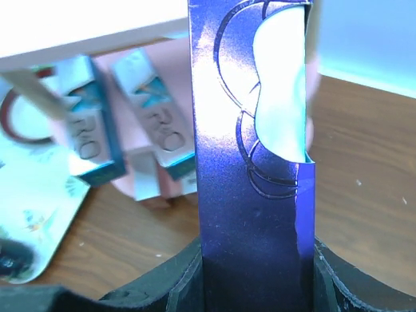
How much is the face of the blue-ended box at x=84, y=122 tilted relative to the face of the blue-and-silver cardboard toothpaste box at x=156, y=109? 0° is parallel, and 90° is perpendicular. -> 2°.
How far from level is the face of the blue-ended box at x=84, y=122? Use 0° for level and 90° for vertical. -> 0°.
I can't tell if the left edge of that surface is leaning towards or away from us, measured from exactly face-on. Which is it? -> Away.
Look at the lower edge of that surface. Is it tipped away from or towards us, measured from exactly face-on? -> Towards.
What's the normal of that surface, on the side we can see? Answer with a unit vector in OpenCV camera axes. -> (-0.22, -0.47, -0.85)
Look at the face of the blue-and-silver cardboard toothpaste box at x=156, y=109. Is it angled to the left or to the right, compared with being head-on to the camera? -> Left.
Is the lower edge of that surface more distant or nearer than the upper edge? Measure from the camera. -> Nearer.
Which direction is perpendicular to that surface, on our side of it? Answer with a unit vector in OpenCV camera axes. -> (-0.19, -0.50, -0.84)
